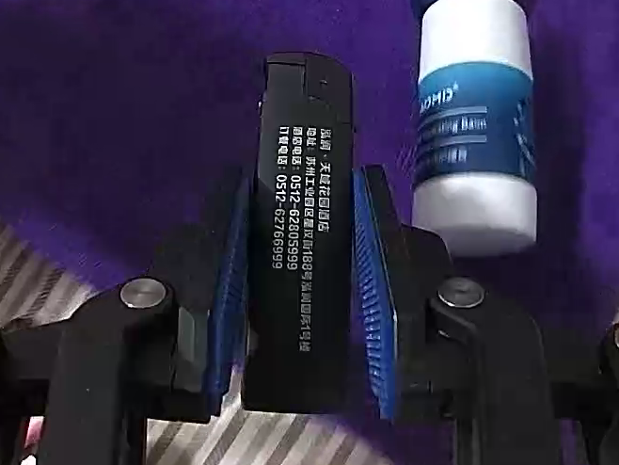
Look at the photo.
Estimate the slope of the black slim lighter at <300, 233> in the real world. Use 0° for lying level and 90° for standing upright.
3°.
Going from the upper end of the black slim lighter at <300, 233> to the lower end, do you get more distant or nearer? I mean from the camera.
Nearer.
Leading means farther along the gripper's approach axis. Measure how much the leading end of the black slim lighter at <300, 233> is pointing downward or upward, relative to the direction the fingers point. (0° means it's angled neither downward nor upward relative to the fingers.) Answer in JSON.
{"direction": "up", "degrees": 44}
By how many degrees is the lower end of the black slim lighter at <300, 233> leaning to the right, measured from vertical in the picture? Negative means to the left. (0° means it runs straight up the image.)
-3
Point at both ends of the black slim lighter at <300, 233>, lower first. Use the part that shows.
<290, 412> and <310, 53>
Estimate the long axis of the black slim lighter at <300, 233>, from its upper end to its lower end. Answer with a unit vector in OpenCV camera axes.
(-0.05, 0.98, -0.20)
